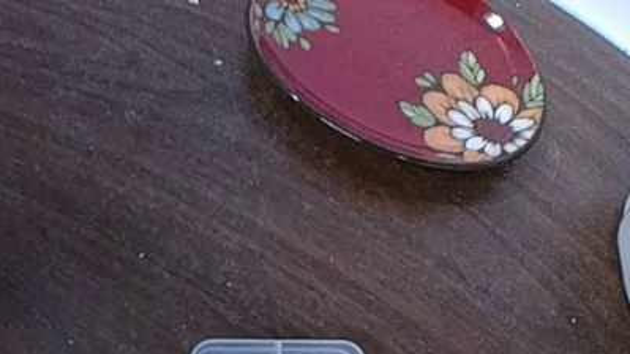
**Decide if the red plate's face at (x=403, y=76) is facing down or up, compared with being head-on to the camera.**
Up

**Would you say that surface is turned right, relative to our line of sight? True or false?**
True

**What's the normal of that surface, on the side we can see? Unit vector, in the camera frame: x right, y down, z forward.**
x=0.17, y=-0.55, z=-0.82

